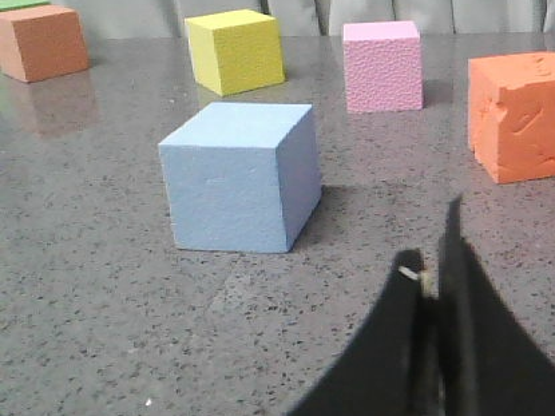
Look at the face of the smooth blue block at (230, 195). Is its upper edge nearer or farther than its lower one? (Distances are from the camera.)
nearer
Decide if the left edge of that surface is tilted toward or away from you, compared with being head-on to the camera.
away from me
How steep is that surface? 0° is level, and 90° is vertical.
90°
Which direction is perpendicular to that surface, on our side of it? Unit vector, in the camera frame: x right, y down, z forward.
x=-0.32, y=0.47, z=-0.82
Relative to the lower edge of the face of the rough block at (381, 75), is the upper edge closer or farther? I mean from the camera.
closer
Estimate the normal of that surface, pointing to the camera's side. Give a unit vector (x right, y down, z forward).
x=-0.12, y=0.47, z=-0.87
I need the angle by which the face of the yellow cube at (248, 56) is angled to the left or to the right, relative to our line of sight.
to the right by 23°
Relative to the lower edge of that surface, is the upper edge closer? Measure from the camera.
yes
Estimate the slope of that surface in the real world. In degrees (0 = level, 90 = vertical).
90°
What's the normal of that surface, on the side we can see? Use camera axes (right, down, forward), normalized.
x=0.43, y=0.37, z=-0.82
